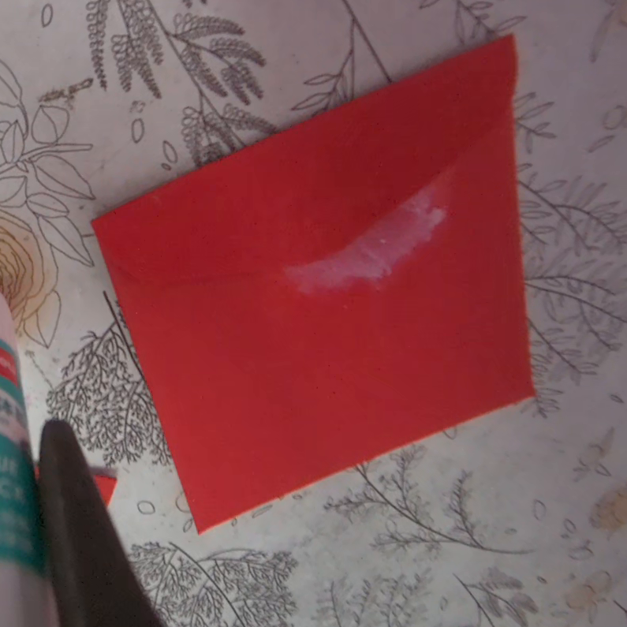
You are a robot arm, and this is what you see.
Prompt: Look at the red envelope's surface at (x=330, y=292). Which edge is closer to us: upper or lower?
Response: Upper

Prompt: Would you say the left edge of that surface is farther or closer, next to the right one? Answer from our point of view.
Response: Closer

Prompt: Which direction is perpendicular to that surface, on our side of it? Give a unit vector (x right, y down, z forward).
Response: [0.54, 0.51, -0.67]

